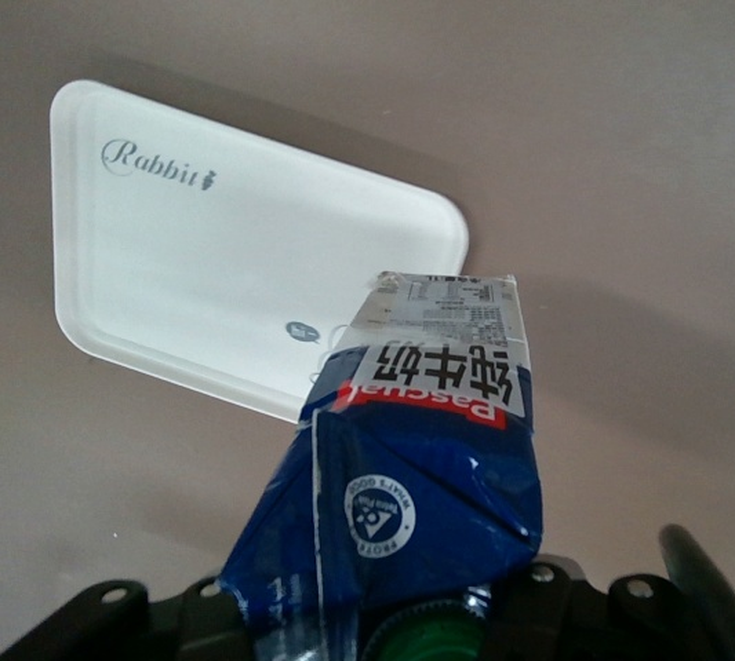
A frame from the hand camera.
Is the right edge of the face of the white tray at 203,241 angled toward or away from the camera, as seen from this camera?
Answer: Toward
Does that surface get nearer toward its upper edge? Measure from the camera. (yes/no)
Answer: Yes
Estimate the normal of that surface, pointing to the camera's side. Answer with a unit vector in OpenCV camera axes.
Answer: [-0.26, 0.39, -0.88]
